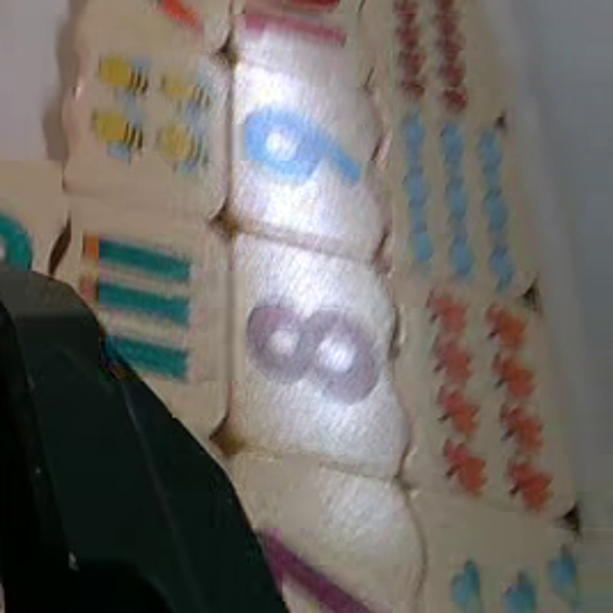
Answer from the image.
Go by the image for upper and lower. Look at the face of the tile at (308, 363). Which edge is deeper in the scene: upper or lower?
the upper edge
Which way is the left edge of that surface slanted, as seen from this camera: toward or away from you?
toward
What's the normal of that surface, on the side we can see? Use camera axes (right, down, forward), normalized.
(0.52, -0.38, -0.76)
